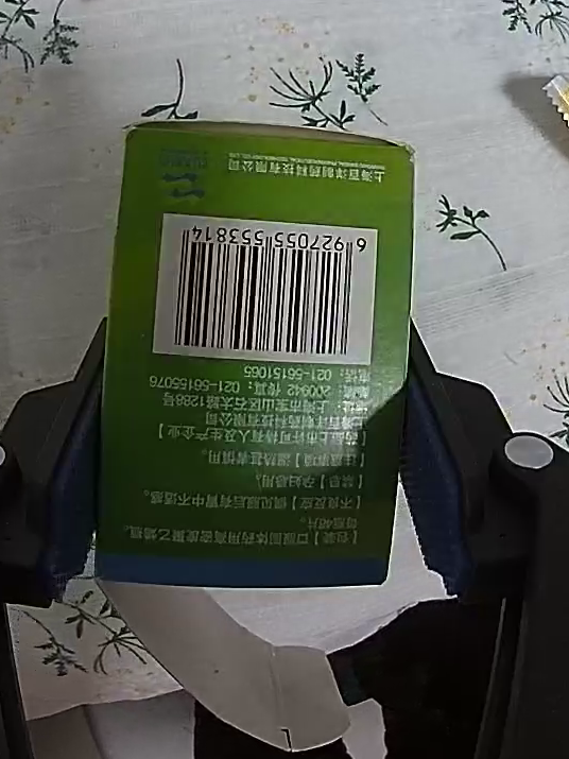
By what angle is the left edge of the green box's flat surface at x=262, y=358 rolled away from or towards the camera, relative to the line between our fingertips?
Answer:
5° towards
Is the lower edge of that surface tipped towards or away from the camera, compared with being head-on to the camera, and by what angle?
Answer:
4° away
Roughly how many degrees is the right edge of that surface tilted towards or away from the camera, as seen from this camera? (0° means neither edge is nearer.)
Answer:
7° away
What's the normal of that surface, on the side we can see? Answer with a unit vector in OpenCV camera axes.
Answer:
[0.15, 0.10, -0.98]
